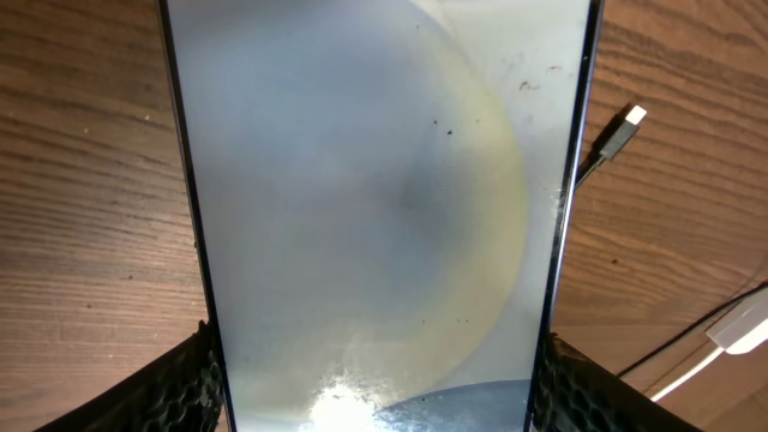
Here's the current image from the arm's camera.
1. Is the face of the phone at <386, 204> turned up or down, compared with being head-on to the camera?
down
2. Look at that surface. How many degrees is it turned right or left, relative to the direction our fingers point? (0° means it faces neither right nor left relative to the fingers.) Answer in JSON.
{"direction": "left", "degrees": 1}
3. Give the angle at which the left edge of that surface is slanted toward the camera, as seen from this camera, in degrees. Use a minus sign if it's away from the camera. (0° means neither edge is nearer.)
-1
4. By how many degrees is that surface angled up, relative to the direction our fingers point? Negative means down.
8
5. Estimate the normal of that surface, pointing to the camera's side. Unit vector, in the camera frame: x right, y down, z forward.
(-0.02, 0.31, -0.95)
